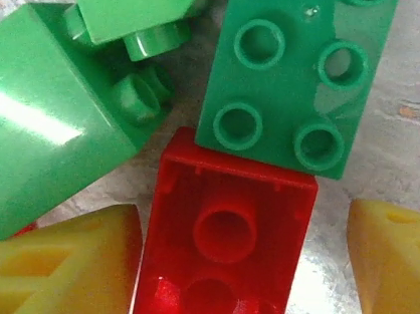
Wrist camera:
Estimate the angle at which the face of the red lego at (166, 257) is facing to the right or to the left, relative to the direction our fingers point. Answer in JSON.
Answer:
{"direction": "left", "degrees": 1}
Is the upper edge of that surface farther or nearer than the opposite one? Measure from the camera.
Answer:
Nearer.
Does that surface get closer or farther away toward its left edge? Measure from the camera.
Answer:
Farther away.
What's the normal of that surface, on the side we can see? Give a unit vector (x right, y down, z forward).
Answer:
[-0.10, 0.36, -0.93]
